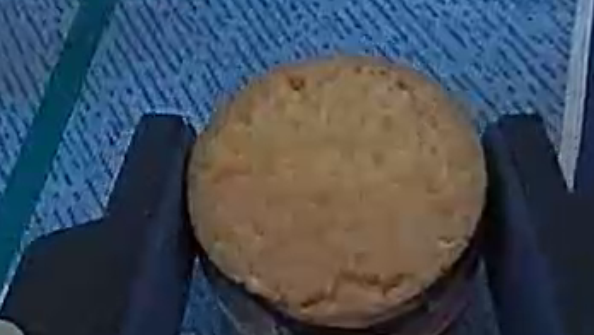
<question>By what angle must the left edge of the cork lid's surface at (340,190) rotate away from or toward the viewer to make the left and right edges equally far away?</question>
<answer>turn it 6° toward the viewer</answer>
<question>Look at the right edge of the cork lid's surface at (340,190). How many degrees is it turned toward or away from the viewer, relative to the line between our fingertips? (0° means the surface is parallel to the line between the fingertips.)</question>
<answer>6° toward</answer>
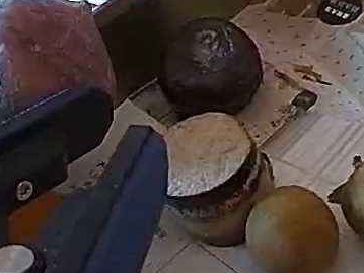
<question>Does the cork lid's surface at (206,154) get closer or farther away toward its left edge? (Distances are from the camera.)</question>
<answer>farther away</answer>
